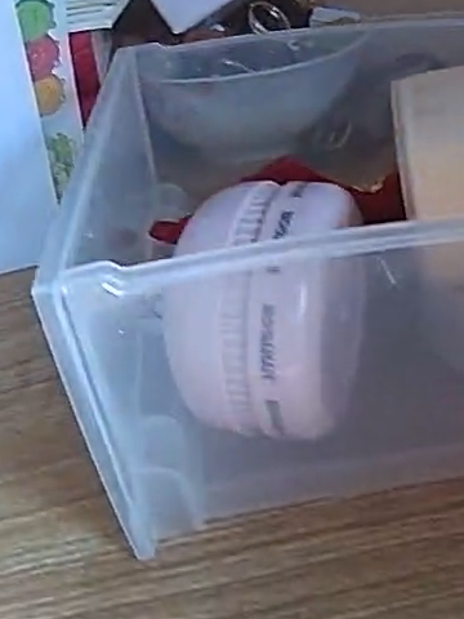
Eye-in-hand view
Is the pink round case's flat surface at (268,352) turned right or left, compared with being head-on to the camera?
right

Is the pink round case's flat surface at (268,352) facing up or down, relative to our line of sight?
down

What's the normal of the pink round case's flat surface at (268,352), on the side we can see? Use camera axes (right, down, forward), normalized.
(0.07, 0.60, -0.79)

